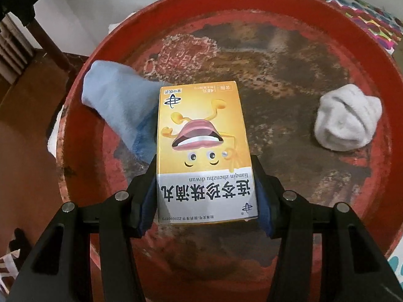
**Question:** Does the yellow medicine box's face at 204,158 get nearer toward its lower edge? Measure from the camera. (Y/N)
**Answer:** Y

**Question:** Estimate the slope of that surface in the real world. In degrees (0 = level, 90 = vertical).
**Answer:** 5°

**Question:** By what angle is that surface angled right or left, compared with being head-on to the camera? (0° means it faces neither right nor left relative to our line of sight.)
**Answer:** 2° left

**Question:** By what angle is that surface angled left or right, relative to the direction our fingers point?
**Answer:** 3° left

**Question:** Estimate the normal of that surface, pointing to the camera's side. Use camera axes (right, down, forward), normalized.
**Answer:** (-0.04, -0.29, -0.96)

